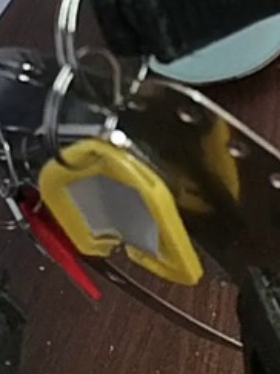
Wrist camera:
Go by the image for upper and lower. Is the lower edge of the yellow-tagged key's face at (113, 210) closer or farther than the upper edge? Farther.
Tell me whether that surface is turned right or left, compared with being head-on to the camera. Left.
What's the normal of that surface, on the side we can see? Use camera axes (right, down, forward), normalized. x=-0.25, y=0.67, z=-0.70
